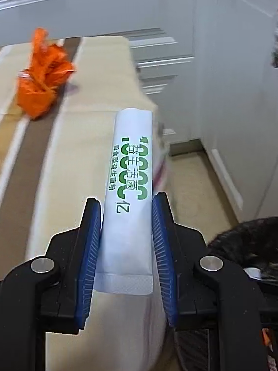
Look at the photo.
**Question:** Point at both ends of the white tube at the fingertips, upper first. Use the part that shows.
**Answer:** x=134, y=108 and x=124, y=294

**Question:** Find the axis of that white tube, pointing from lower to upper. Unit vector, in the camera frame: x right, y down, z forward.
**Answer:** [0.03, -0.90, 0.43]

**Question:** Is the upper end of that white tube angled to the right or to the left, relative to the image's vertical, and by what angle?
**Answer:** 3° right

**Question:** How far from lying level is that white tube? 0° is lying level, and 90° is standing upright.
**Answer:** 16°

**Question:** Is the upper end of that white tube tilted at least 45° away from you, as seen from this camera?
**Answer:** no

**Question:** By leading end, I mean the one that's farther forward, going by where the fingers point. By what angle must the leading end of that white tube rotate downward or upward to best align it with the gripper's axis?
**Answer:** turn it 40° down

